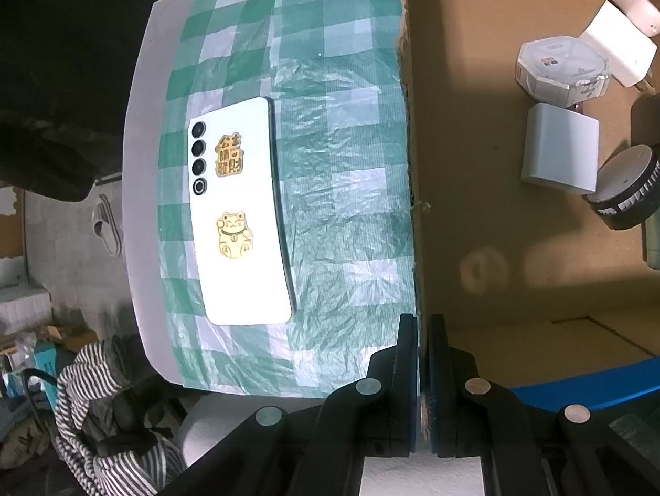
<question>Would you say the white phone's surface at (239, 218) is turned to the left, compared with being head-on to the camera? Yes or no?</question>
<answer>Yes</answer>
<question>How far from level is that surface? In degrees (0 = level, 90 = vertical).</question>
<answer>1°</answer>
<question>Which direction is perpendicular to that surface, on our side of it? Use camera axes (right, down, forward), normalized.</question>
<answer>[-0.22, 0.10, -0.97]</answer>
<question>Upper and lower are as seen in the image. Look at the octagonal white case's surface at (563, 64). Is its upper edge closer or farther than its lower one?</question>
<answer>Farther</answer>
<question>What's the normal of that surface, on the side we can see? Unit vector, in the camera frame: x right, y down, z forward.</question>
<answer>[-0.39, -0.27, -0.88]</answer>
